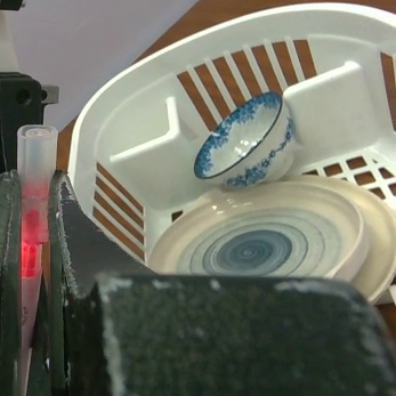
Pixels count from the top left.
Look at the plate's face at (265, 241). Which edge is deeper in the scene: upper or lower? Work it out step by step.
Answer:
Normal (right, down, forward): x=-0.37, y=-0.82, z=-0.44
Result: upper
